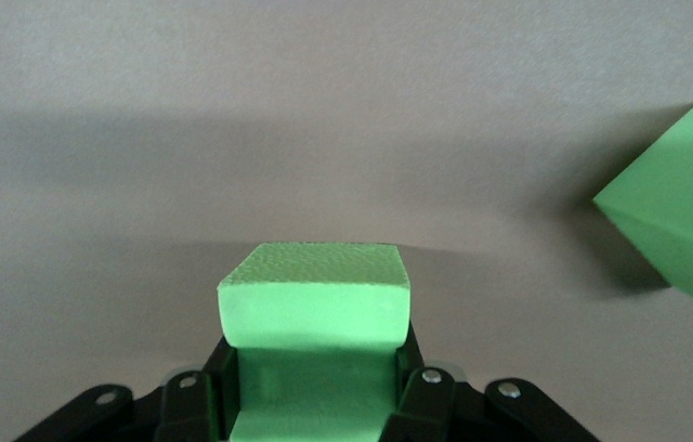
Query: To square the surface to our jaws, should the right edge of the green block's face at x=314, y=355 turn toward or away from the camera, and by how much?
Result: turn it 1 deg away from the camera
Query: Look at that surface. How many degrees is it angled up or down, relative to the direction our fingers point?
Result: 2 deg down
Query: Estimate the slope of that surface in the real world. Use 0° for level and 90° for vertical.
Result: 3 deg
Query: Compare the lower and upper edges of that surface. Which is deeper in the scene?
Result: lower
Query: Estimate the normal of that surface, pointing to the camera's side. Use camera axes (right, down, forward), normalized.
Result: [-0.02, 0.23, -0.97]
